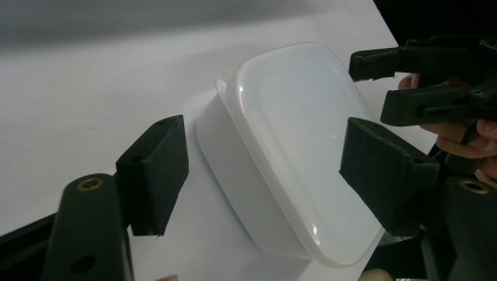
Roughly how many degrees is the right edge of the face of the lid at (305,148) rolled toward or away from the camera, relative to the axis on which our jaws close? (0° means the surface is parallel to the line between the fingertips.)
Away by 33°
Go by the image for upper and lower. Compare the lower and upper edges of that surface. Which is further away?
Upper
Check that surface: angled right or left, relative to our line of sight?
Right
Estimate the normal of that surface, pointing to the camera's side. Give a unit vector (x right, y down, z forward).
(0.55, -0.31, -0.78)
